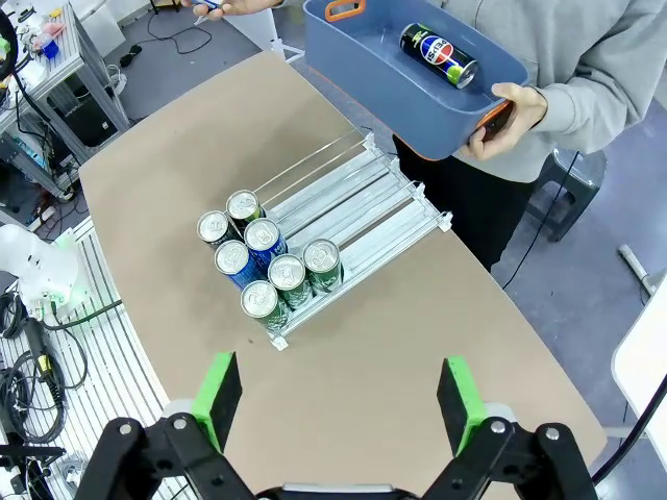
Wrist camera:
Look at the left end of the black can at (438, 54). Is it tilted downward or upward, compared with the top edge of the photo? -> upward
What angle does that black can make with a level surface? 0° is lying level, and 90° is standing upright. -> 1 degree
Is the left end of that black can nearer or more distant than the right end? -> more distant
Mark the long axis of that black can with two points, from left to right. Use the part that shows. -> (402, 31) and (472, 79)
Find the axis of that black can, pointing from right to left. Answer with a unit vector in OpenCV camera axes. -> (-0.63, -0.72, 0.30)
